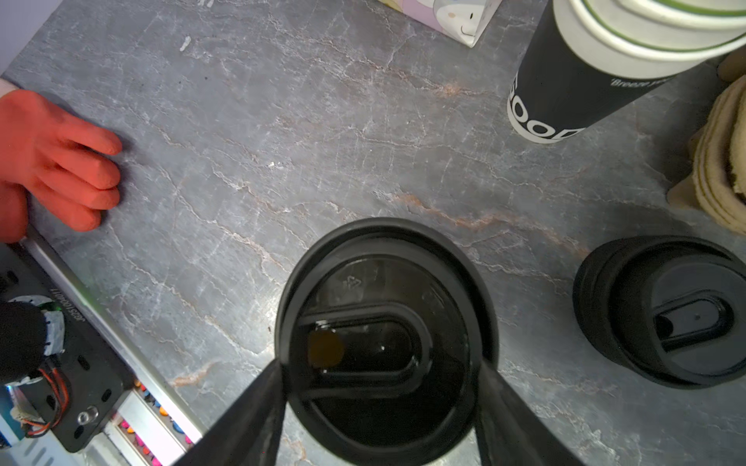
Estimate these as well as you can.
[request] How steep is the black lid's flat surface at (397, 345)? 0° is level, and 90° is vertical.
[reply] 4 deg
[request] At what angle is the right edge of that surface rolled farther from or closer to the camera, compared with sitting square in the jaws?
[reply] 9 deg closer to the camera
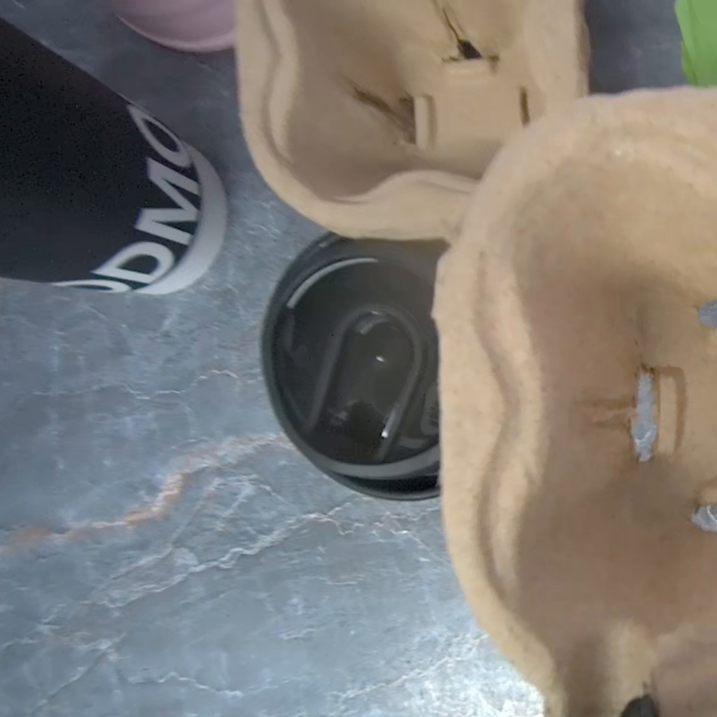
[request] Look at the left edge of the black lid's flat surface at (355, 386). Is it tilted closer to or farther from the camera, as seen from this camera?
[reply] Farther from the camera
